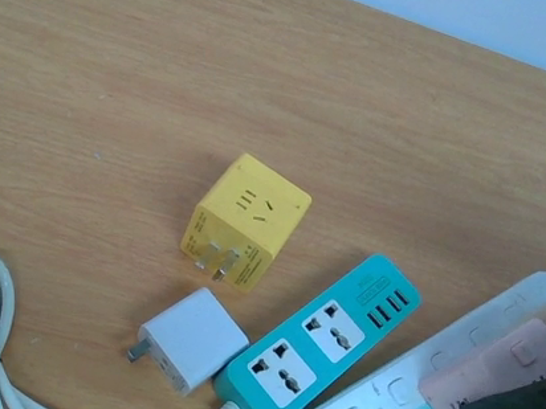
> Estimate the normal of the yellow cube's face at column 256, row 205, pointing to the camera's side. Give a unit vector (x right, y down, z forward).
x=0.35, y=-0.56, z=-0.75
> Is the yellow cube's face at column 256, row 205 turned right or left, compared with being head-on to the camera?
right
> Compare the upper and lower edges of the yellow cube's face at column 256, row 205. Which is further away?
upper
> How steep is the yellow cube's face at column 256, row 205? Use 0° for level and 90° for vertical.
0°
